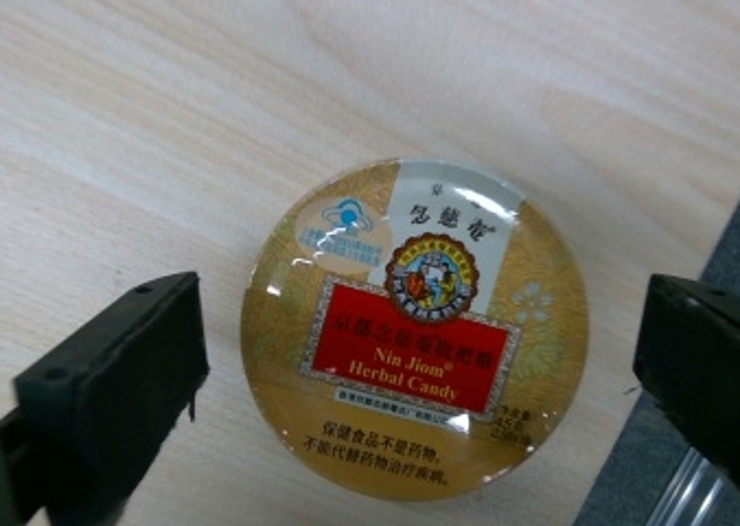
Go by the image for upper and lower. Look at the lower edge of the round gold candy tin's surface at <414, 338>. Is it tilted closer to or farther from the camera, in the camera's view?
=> Farther
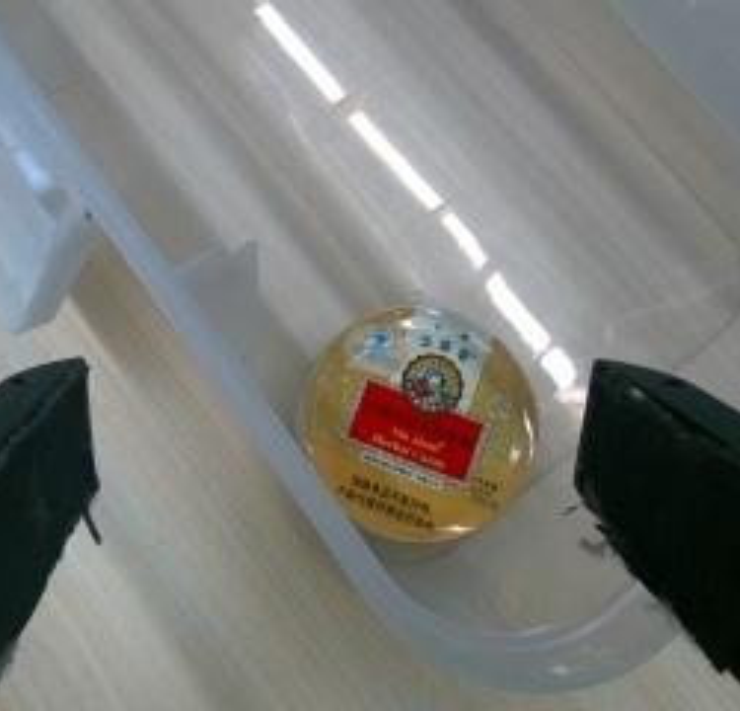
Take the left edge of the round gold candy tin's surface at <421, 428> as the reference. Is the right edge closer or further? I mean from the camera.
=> Further
